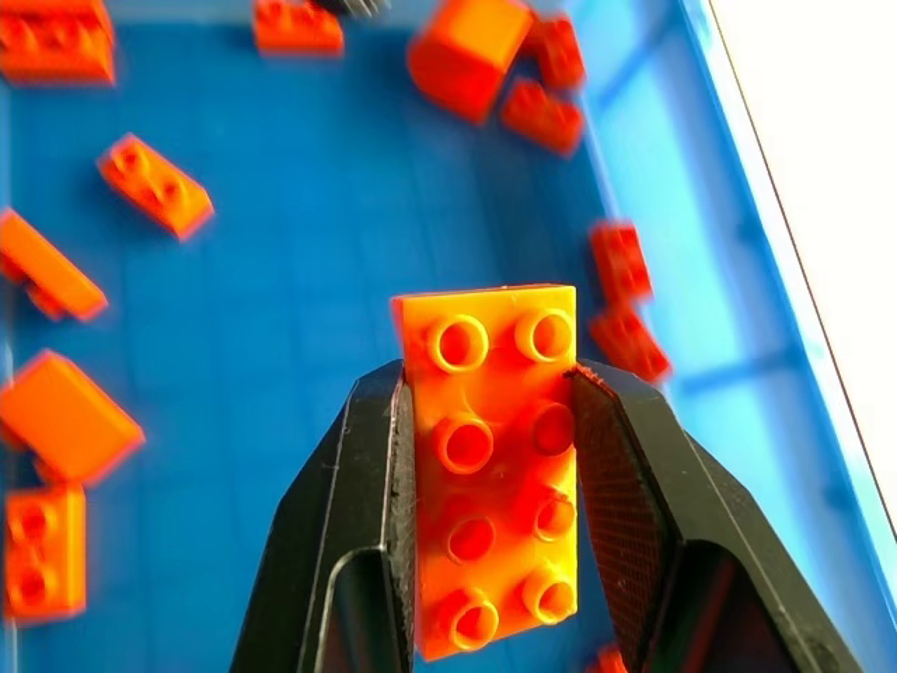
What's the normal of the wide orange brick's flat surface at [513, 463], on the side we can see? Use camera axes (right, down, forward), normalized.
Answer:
x=0.16, y=0.08, z=-0.98
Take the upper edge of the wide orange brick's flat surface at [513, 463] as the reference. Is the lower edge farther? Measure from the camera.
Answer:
yes
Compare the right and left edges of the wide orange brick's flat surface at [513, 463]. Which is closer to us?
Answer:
left
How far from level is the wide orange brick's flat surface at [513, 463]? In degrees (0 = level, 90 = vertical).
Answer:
21 deg
